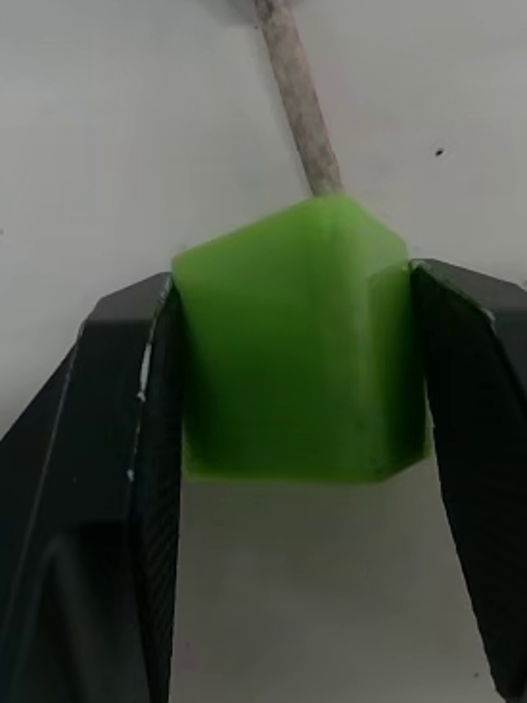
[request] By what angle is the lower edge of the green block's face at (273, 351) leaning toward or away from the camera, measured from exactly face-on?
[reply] away by 6 degrees
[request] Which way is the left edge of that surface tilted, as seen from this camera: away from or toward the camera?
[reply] away
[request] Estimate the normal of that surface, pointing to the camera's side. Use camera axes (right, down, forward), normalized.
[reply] (-0.52, 0.09, -0.85)
